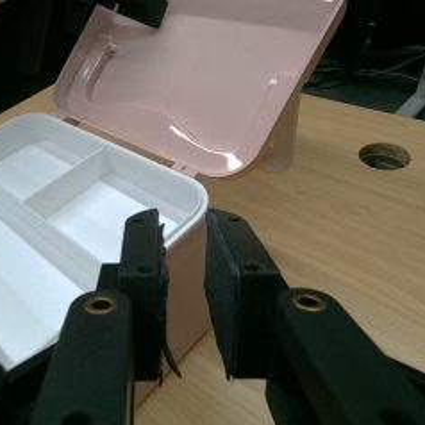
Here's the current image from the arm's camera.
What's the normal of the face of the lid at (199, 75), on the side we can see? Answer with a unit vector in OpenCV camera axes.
(-0.43, -0.19, -0.88)
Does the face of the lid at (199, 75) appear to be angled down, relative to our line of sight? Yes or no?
No.
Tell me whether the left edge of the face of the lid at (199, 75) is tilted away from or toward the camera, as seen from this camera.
Away.
